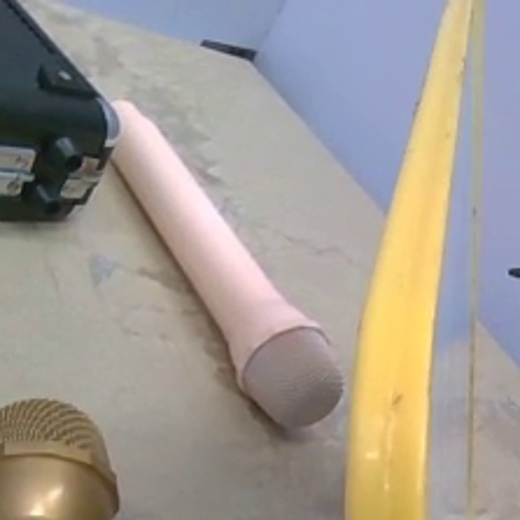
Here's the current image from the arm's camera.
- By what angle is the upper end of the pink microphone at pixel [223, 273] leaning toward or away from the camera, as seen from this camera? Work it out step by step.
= Ends: upper [111, 105]; lower [320, 420]
Axis, lower to upper (right, down, forward): x=-0.41, y=-0.59, z=0.69
Result: Away from the camera by 46°.
